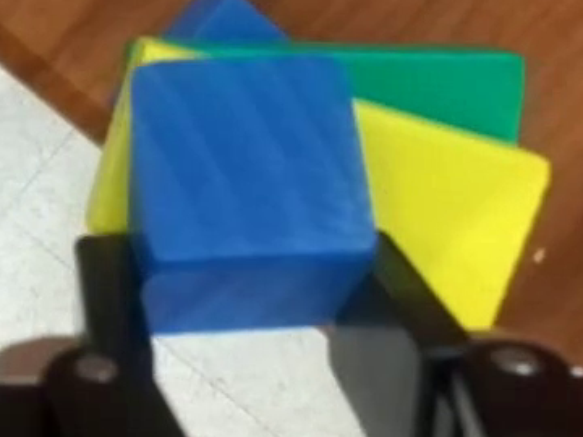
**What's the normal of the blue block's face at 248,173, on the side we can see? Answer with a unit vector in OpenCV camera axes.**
[0.09, -0.41, -0.91]

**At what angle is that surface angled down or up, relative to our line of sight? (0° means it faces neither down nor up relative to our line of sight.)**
26 degrees up.

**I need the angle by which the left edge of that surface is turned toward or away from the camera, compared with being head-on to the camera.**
3 degrees toward the camera.

